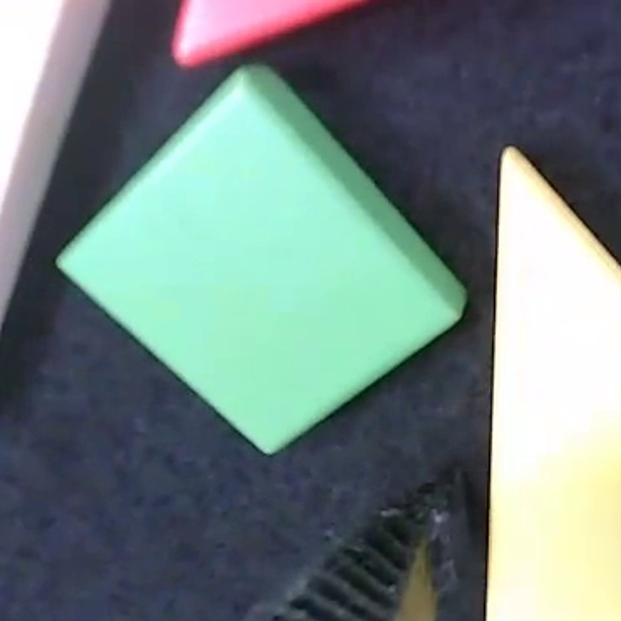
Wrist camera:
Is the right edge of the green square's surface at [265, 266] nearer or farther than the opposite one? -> nearer
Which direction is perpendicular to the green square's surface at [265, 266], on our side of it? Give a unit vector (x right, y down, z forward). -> [-0.29, 0.40, -0.87]
